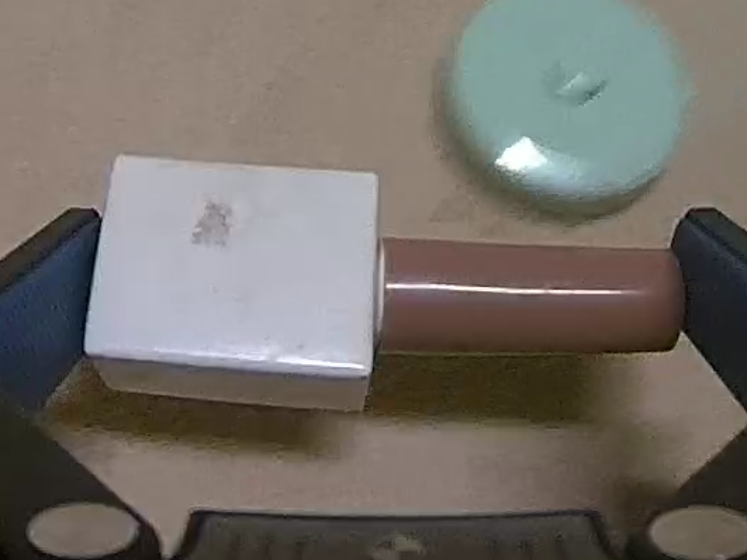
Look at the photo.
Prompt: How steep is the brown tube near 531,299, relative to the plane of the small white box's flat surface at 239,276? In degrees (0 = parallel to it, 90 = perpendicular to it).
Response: 2 degrees

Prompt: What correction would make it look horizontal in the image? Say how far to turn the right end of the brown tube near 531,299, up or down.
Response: Turn it up by 2 degrees

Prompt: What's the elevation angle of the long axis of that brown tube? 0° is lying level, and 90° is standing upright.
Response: 4 degrees

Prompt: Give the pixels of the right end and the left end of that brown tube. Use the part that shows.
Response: 683,302 and 379,292

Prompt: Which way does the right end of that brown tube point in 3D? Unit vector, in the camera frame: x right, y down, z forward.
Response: [1.00, 0.07, 0.02]

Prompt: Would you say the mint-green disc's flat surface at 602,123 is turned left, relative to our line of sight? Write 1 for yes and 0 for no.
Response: 0

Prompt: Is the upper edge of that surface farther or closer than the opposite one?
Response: Farther

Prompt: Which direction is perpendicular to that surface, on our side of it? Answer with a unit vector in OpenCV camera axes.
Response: [0.11, -0.32, -0.94]

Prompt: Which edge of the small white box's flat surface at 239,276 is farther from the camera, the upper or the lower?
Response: The upper edge

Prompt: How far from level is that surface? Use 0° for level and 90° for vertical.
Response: 6 degrees

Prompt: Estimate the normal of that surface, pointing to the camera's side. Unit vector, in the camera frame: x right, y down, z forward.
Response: [0.08, -0.40, -0.91]

